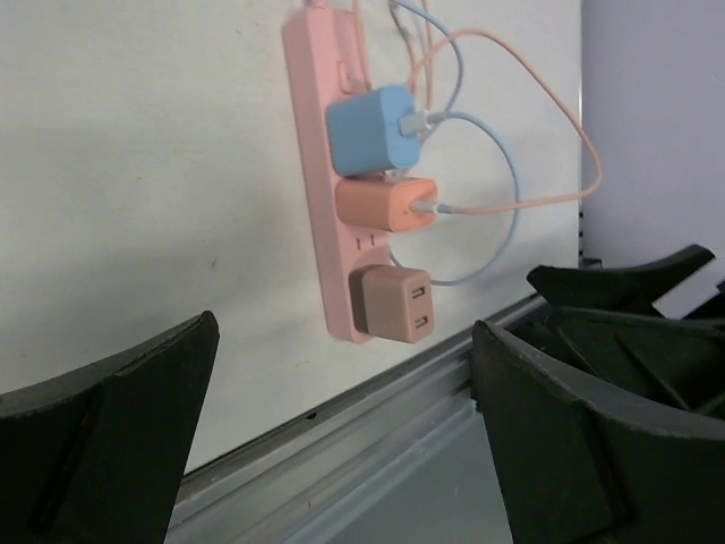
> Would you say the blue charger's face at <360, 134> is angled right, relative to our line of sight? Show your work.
Normal (right, down, forward): (-0.69, 0.25, -0.68)
Result: Nope.
